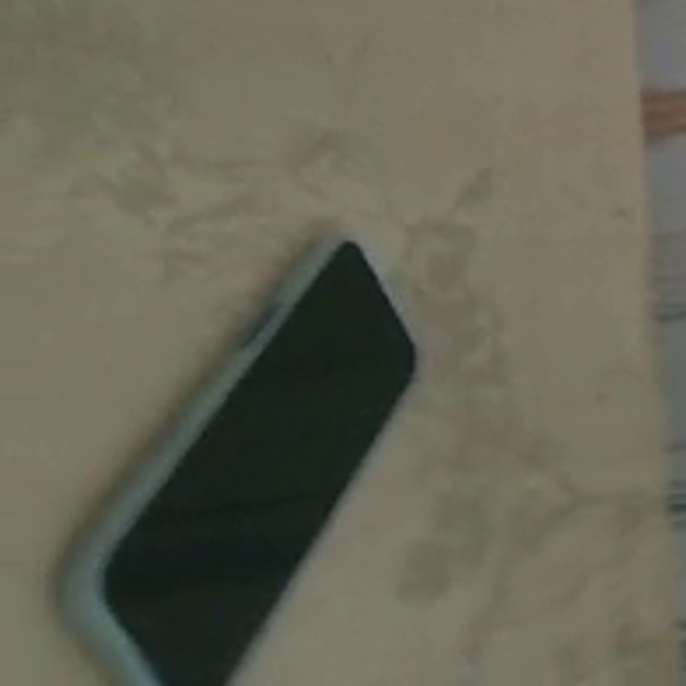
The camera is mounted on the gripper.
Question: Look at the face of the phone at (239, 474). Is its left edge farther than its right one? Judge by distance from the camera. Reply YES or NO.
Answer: NO

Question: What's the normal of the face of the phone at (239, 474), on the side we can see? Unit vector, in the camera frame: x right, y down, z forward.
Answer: (0.80, -0.07, -0.60)

